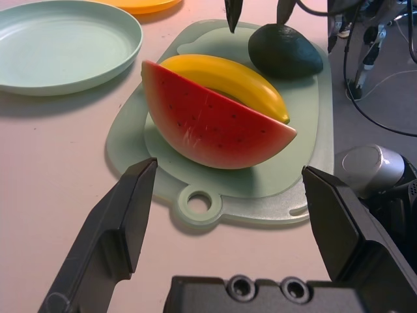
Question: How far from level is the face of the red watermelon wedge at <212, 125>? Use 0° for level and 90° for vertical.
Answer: 64 degrees

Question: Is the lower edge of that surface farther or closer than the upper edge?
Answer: farther

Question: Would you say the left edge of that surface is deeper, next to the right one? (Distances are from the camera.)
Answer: yep

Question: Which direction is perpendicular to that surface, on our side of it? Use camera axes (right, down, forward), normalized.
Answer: [-0.37, 0.33, -0.87]

